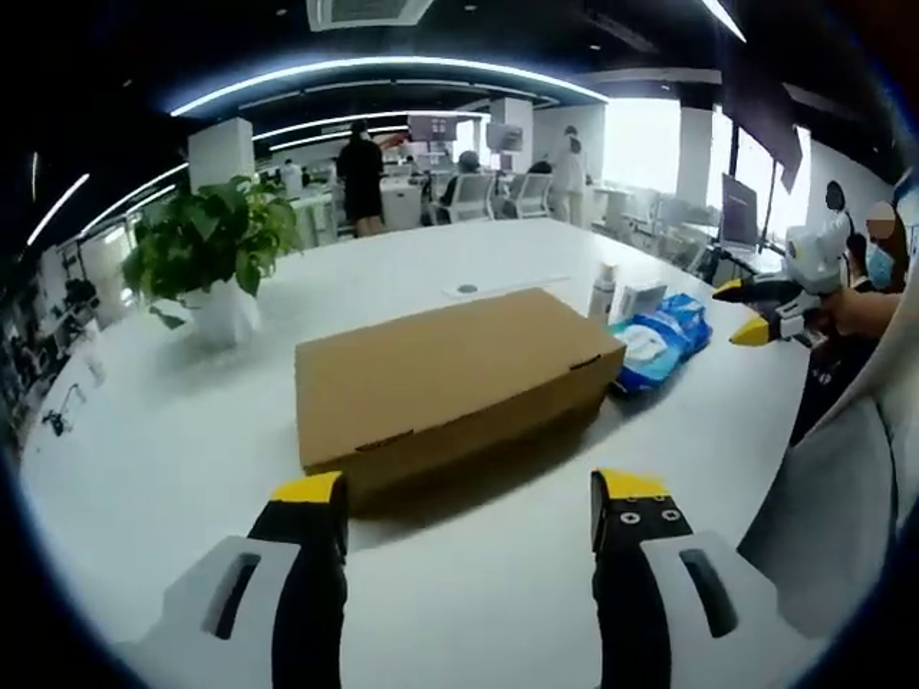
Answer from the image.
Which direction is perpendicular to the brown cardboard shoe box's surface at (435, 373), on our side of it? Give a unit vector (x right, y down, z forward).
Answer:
[-0.02, -0.82, -0.57]
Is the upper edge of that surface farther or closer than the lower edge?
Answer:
farther
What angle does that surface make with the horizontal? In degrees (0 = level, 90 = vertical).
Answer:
1 degree
